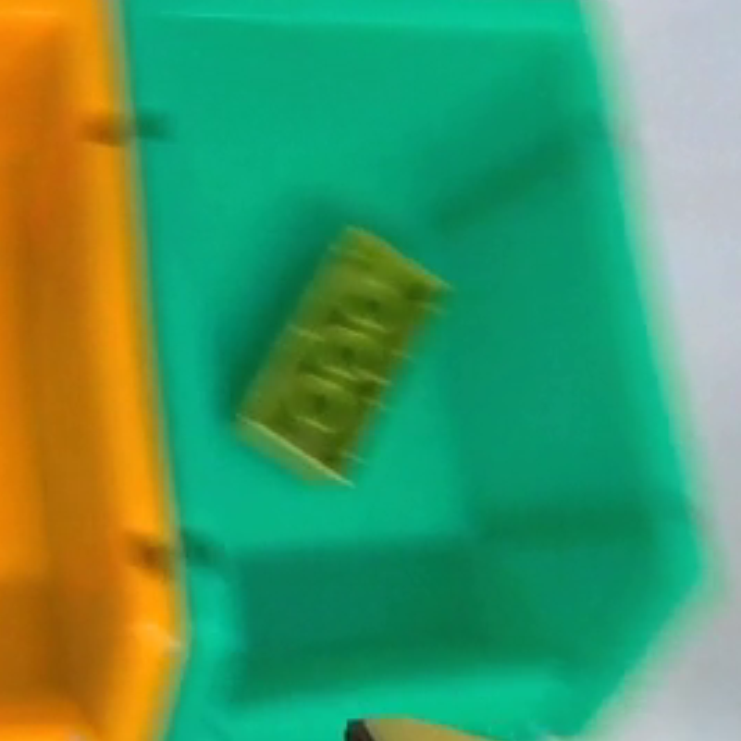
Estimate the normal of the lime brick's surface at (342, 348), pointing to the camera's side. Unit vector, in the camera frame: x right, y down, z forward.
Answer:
(0.38, -0.14, -0.91)
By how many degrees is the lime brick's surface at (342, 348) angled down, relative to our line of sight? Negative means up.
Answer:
-10
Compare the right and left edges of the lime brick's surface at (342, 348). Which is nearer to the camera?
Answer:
the left edge
